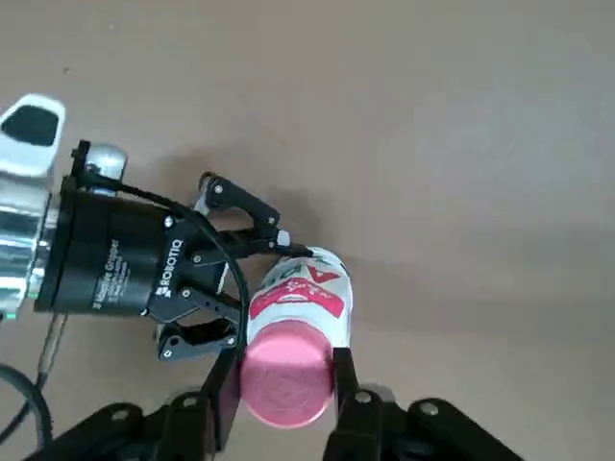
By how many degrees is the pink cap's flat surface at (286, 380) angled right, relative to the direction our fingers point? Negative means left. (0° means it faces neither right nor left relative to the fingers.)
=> 0
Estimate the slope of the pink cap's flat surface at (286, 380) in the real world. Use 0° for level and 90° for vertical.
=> 7°
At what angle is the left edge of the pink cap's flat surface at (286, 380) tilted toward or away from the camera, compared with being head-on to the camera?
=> 3° away
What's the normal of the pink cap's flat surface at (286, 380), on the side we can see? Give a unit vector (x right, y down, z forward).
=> x=0.00, y=-0.02, z=-1.00
